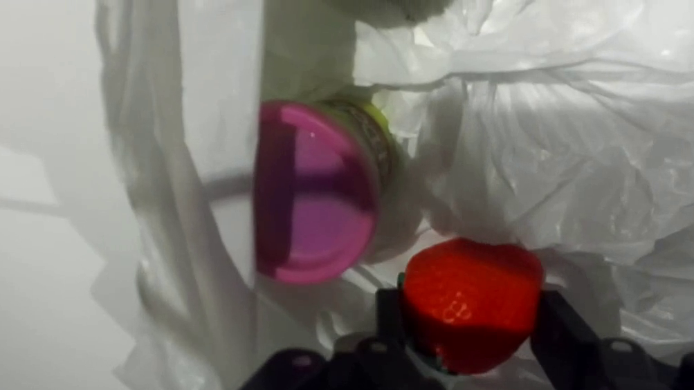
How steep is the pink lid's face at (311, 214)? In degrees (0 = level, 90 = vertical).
20°

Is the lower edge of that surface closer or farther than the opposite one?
Farther

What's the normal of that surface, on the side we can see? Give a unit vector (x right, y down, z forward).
[-0.05, 0.30, -0.95]

